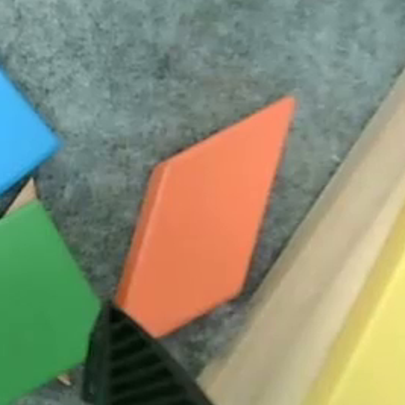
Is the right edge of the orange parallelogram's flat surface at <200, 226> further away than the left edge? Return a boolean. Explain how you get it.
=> Normal (right, down, forward): [0.40, -0.02, -0.92]
Result: true
